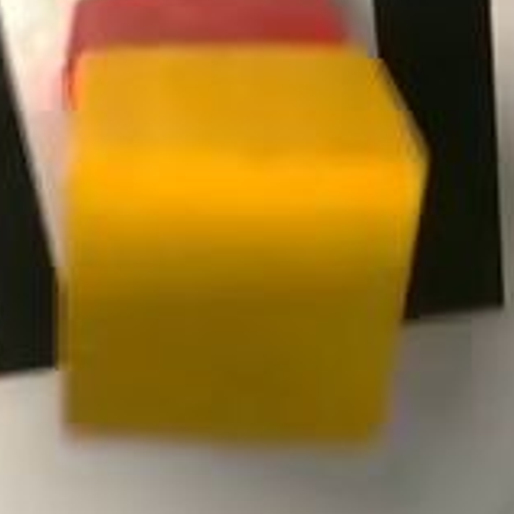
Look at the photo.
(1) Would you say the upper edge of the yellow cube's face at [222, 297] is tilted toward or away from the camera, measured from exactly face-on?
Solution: Toward.
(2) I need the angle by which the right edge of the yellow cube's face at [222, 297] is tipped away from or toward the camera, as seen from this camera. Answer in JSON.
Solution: {"direction": "away", "degrees": 2}
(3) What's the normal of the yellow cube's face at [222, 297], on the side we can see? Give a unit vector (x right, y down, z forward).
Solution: x=0.06, y=0.44, z=-0.90
